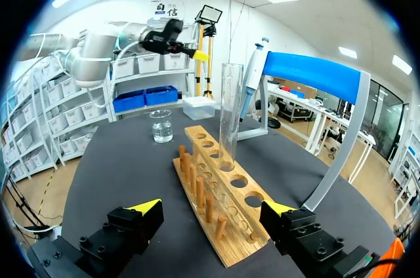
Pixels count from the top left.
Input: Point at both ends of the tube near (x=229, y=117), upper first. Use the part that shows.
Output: (x=232, y=64) and (x=225, y=171)
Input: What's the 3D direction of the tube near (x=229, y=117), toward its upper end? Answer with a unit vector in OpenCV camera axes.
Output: x=-0.01, y=-0.85, z=-0.53
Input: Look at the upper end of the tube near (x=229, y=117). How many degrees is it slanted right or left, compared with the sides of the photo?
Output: Right by 3 degrees.
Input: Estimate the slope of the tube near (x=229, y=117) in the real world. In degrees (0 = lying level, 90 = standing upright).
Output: 86 degrees.
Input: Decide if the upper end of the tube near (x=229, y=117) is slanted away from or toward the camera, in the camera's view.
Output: Toward.
